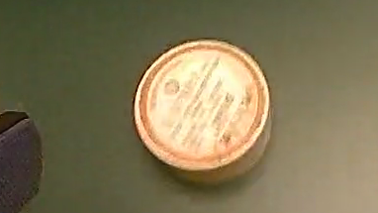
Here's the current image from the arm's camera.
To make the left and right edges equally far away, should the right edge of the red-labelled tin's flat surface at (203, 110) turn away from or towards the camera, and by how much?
Turn it away from the camera by 10 degrees.
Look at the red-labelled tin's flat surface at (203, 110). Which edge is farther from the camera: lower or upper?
The upper edge.
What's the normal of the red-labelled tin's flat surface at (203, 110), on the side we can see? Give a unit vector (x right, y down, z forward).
x=-0.18, y=-0.31, z=-0.93
